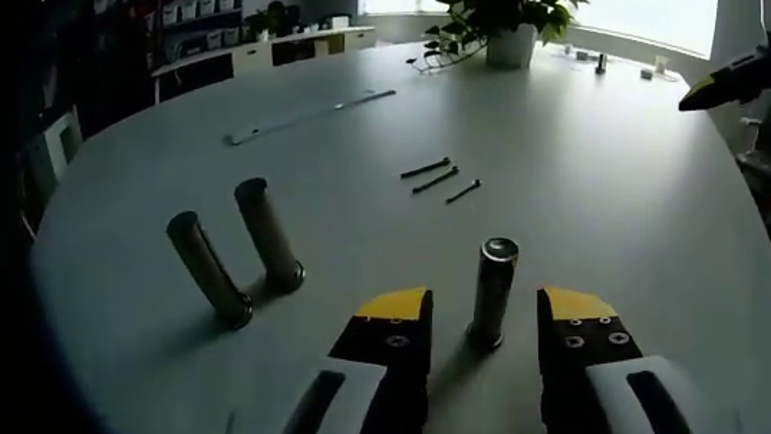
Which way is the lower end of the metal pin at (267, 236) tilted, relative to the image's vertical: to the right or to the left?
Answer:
right
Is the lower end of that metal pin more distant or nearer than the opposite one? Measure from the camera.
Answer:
more distant
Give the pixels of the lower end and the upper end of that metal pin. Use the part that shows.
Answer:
(292, 290) and (247, 180)
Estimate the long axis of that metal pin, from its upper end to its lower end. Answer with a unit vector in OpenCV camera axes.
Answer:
x=0.09, y=0.79, z=0.61
